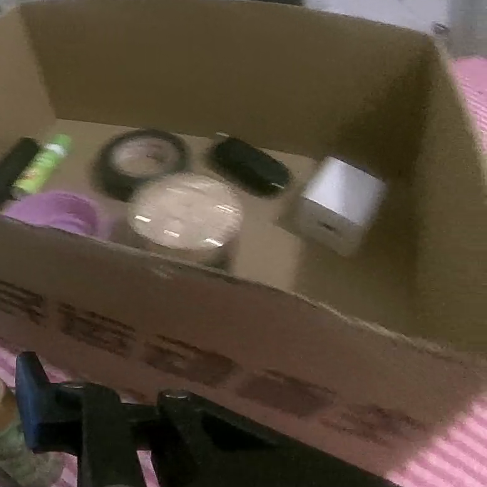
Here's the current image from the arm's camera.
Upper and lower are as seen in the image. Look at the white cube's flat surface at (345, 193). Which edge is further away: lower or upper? Upper
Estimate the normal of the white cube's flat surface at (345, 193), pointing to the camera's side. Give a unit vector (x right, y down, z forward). x=0.08, y=-0.68, z=-0.73
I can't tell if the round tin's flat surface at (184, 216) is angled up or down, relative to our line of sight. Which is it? Up
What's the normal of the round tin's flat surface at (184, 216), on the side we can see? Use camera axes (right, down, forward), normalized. x=0.04, y=-0.58, z=-0.81
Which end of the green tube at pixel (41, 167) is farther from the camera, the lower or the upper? Upper
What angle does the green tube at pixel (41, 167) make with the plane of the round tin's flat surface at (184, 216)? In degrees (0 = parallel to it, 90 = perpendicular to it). 6 deg
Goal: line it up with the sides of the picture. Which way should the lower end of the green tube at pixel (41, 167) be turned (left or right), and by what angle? Turn it right by 37 deg
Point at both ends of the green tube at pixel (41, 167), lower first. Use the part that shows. (16, 200) and (66, 134)
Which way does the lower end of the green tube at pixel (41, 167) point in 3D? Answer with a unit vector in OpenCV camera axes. x=-0.23, y=0.72, z=-0.66
